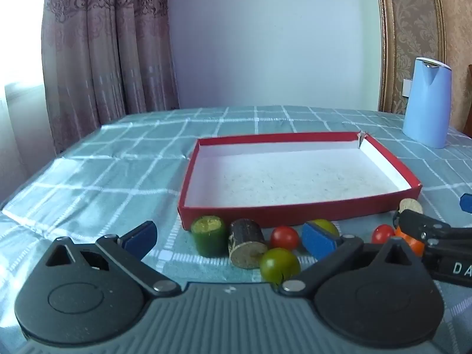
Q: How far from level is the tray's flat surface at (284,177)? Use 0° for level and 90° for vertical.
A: 2 degrees
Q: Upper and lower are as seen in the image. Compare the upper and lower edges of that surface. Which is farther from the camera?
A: the upper edge
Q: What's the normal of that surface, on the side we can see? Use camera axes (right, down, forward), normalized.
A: [-0.04, -0.84, -0.55]
